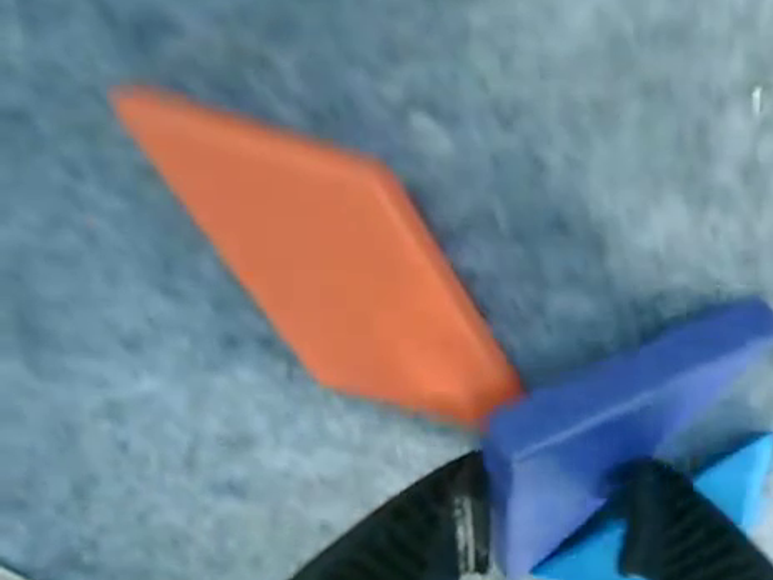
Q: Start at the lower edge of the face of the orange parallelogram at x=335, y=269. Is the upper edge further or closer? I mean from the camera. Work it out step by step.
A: Normal (right, down, forward): (-0.23, 0.37, -0.90)
Result: Closer
